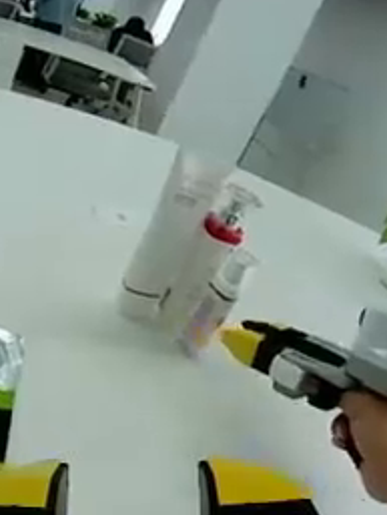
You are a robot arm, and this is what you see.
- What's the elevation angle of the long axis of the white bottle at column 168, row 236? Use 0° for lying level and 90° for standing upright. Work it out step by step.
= Ends: upper column 206, row 155; lower column 129, row 317
Axis, lower to upper (right, down, forward): (0.43, -0.83, -0.36)
Up: (0.46, -0.79, -0.41)
Result: 86°
